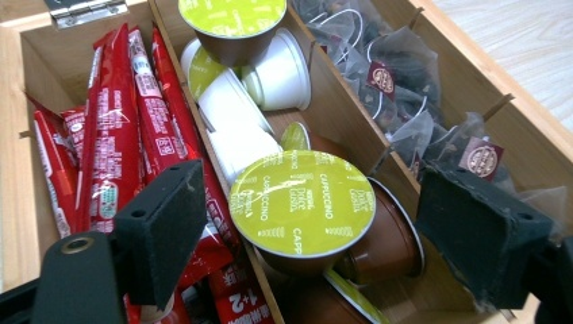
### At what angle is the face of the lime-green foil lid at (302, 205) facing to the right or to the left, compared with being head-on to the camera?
0°

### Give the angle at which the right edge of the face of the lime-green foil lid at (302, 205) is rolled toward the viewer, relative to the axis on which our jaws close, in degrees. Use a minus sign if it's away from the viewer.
2

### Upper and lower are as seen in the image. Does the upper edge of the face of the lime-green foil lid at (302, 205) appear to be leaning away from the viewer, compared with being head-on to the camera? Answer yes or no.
Yes

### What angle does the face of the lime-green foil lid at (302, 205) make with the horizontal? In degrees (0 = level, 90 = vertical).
21°

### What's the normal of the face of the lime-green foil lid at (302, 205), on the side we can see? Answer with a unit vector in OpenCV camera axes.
[-0.04, -0.75, -0.66]

